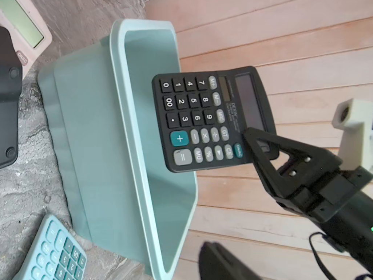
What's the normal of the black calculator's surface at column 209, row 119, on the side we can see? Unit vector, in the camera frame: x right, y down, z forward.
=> x=0.48, y=-0.17, z=-0.86
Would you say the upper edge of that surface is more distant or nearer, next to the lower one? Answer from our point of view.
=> more distant
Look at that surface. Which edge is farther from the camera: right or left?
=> right
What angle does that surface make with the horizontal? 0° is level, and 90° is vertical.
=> 47 degrees
